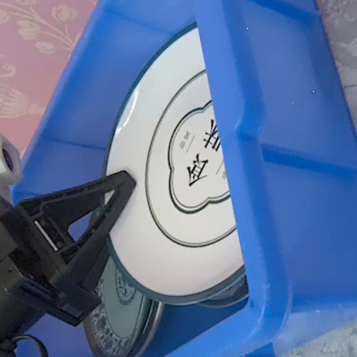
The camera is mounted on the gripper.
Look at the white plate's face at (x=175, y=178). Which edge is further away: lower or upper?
Upper.

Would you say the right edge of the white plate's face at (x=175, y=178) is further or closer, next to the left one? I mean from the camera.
Closer.

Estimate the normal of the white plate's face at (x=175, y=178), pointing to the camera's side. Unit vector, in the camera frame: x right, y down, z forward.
x=-0.69, y=-0.26, z=-0.68

